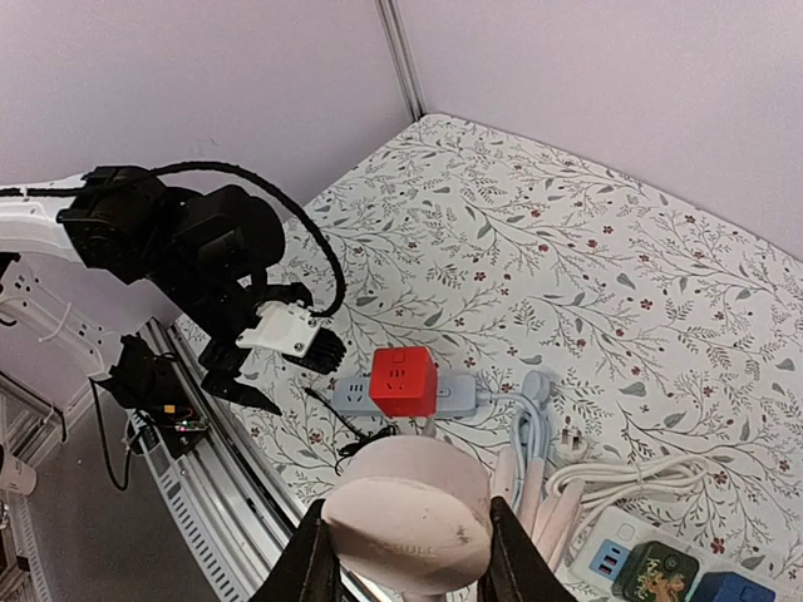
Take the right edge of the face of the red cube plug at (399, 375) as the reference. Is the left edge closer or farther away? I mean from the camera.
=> Farther away
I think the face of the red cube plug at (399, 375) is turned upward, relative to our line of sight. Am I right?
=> Yes
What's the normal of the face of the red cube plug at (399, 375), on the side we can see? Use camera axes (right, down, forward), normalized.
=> (-0.30, -0.53, -0.79)
